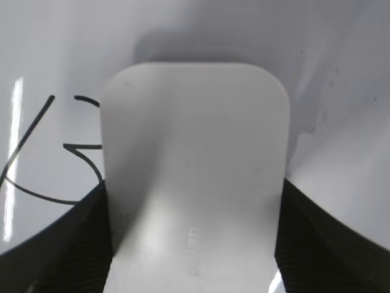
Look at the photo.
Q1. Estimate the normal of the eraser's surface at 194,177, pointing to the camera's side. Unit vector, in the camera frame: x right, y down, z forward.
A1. (0.01, 0.29, -0.96)

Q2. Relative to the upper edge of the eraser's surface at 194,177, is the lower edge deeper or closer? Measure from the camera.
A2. deeper

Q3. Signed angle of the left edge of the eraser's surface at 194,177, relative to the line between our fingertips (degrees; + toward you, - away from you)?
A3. -1

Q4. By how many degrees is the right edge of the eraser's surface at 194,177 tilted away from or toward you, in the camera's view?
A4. 1 degree away

